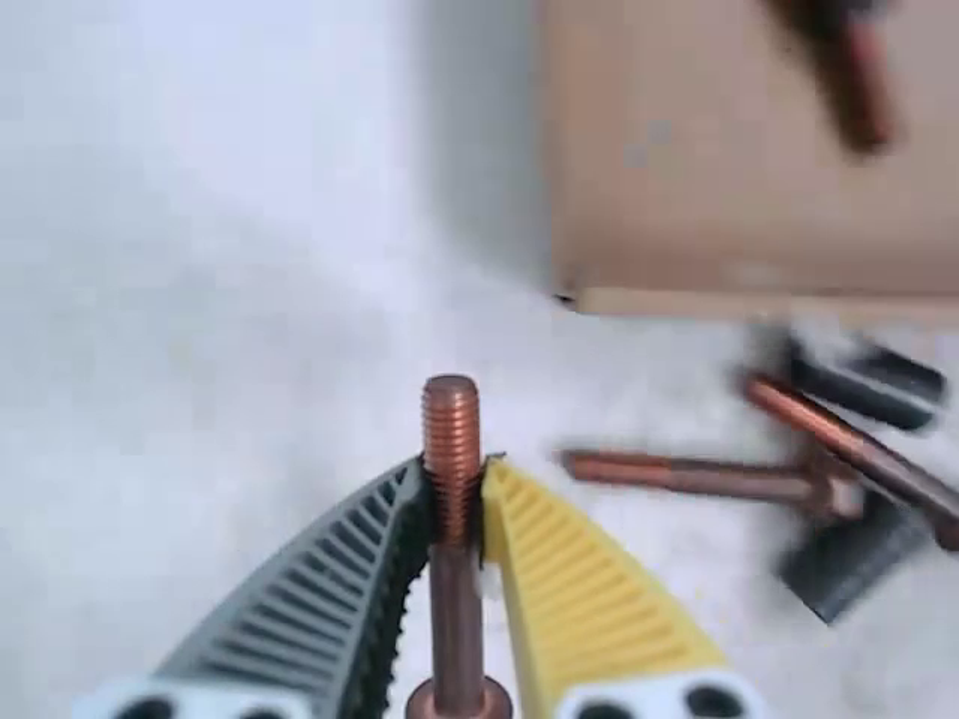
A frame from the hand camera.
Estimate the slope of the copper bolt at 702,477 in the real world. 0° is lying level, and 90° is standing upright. 2 degrees.
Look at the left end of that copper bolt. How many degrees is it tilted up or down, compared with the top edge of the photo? 6 degrees up.
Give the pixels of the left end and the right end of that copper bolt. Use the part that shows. 563,462 and 862,494
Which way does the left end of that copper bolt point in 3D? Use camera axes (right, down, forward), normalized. [-0.99, -0.10, 0.01]
